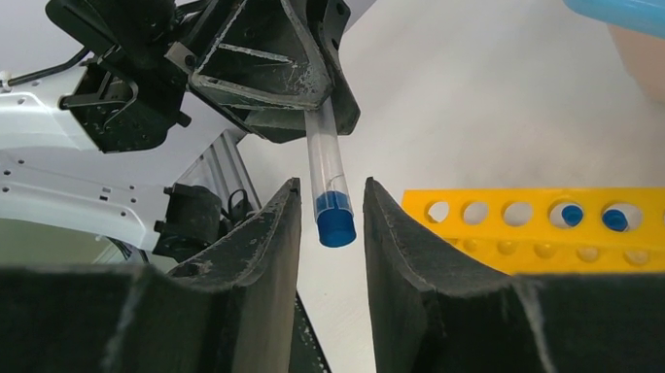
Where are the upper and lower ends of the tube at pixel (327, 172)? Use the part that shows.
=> (316, 100) and (338, 247)
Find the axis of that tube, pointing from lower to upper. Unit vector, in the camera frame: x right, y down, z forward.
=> (-0.12, -0.77, 0.63)
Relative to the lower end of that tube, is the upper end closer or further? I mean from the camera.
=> further
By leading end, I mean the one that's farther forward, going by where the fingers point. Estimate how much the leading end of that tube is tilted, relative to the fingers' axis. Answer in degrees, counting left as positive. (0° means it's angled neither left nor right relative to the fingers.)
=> 7
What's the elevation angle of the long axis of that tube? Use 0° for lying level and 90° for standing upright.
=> 1 deg
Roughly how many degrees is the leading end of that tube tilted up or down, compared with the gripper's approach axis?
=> down by 7 deg
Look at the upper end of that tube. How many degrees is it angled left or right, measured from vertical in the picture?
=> left by 9 deg
